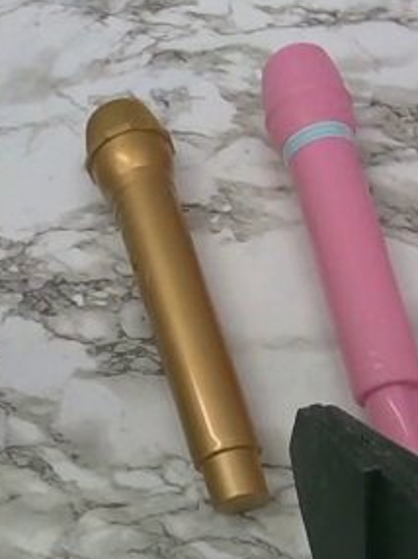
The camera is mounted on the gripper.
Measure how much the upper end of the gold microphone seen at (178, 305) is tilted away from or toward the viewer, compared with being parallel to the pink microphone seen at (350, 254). Away by 2°.
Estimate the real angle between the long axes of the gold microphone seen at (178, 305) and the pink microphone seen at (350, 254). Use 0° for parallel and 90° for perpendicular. 7°.
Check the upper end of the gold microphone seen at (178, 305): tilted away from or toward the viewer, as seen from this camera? Away.
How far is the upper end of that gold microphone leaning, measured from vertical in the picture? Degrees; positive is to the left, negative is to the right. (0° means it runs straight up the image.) 18
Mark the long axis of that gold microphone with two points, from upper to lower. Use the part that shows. (113, 100) and (244, 511)
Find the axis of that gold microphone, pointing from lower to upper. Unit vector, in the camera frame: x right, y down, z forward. (-0.28, -0.81, 0.51)
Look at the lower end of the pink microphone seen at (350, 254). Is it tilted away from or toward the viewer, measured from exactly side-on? Toward.
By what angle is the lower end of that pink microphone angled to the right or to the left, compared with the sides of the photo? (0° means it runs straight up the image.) Right by 17°.
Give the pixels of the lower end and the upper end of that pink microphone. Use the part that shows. (412, 462) and (288, 47)
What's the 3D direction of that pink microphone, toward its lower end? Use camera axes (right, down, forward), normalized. (0.17, 0.86, -0.49)
